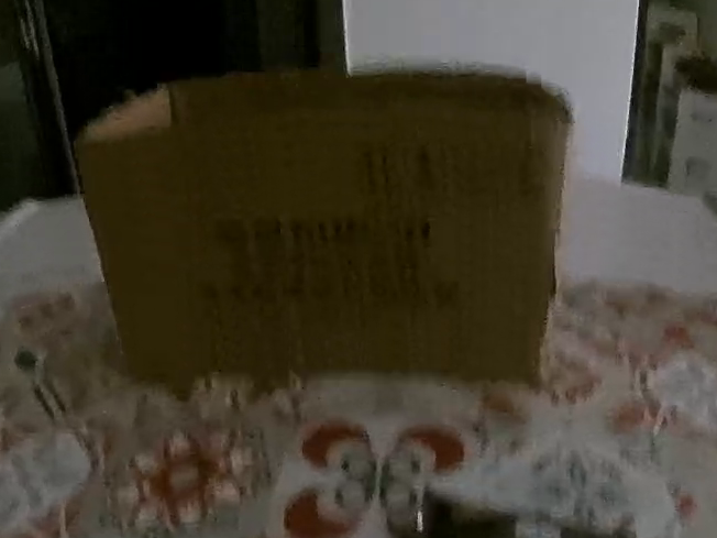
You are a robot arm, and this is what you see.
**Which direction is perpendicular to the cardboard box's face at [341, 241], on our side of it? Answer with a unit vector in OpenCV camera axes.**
x=-0.11, y=0.43, z=-0.90

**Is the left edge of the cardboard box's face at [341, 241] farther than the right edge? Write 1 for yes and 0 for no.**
1

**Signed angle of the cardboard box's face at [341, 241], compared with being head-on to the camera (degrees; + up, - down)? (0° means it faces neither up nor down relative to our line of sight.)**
-23

